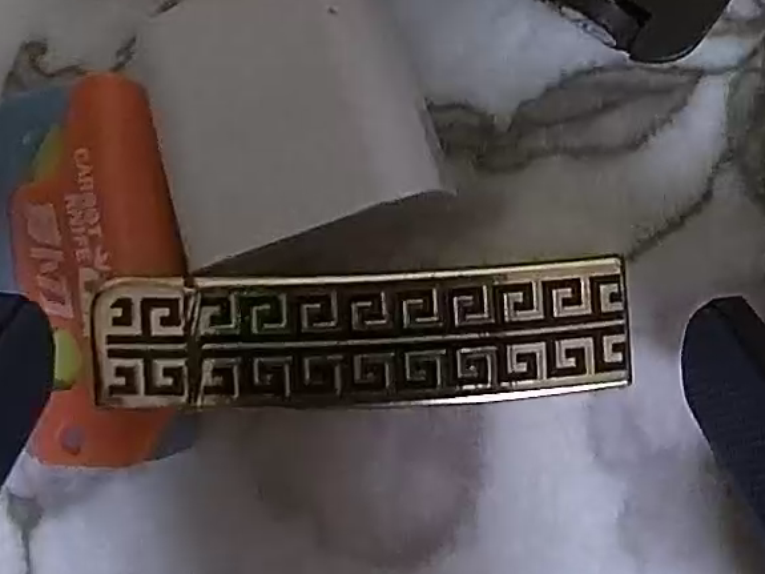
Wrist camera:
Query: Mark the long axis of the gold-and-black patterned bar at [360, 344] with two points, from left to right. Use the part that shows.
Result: [87, 343] and [633, 325]
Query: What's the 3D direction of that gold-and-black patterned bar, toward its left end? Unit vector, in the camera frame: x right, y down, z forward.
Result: [-1.00, 0.04, -0.03]
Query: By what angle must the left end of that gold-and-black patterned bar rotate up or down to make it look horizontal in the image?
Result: turn it 2° up
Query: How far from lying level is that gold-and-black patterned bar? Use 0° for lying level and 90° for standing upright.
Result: 18°
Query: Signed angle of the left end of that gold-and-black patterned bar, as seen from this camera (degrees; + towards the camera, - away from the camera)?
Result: 0
